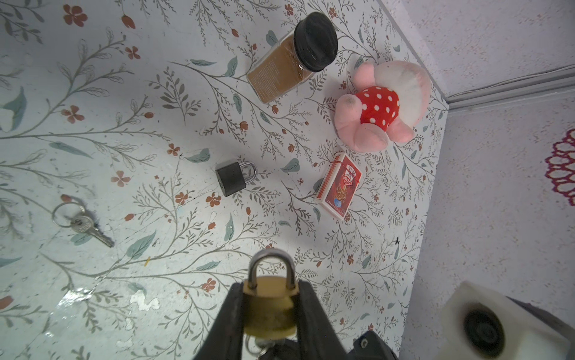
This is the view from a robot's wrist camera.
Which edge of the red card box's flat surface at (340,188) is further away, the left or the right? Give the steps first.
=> Normal (right, down, forward): [0.57, 0.04, -0.82]
Result: right
